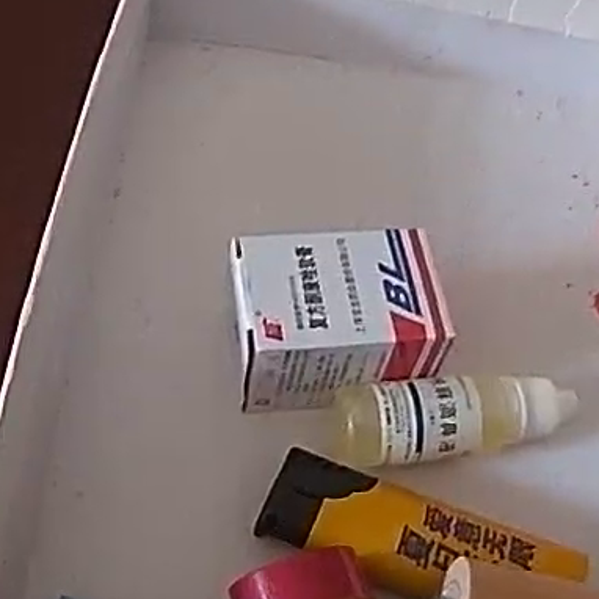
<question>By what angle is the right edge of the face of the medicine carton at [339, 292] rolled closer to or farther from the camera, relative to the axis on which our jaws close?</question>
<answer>4 degrees farther from the camera.</answer>
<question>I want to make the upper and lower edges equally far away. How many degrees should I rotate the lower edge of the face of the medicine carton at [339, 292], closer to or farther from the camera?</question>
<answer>Turn it 33 degrees farther from the camera.</answer>
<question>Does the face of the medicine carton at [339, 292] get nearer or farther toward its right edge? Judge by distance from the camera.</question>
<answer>Farther.</answer>
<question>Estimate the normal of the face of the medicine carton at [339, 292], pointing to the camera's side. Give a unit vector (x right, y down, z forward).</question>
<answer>x=0.13, y=-0.53, z=-0.84</answer>
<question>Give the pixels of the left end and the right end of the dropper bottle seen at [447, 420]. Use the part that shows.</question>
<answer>[317, 436] and [577, 400]</answer>
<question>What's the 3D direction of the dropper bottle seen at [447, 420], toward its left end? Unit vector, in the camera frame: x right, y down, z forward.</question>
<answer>x=-0.97, y=0.08, z=-0.21</answer>
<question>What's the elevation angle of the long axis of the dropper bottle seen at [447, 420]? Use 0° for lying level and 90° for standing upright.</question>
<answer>0 degrees.</answer>
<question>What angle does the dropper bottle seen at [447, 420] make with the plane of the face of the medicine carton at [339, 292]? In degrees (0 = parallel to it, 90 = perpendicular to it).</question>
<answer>0 degrees.</answer>
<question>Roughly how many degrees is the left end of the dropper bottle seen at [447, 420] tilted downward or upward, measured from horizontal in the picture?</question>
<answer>8 degrees downward.</answer>
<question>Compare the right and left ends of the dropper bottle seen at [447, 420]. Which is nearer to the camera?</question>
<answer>The left end.</answer>
